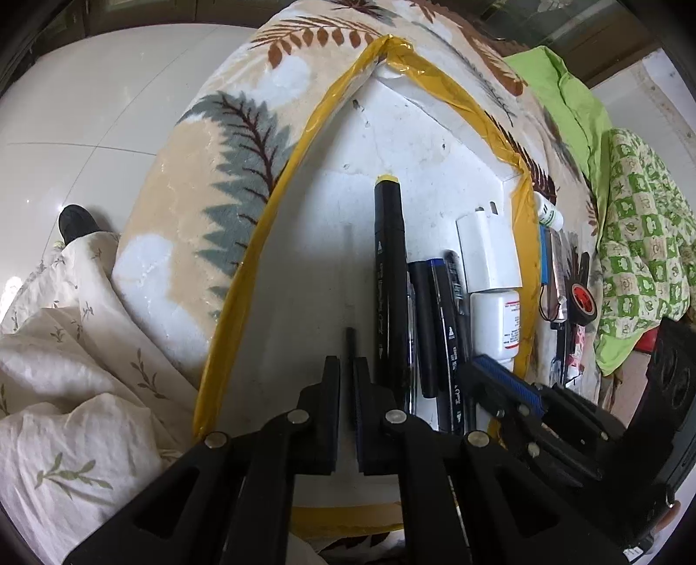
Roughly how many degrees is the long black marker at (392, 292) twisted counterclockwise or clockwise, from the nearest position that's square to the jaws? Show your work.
Ends: upper (386, 175); lower (391, 409)
Axis, lower to upper (right, down, forward): [0.00, -0.98, 0.18]
Fingers: [-0.02, -0.23, 0.97]
Result: 0°
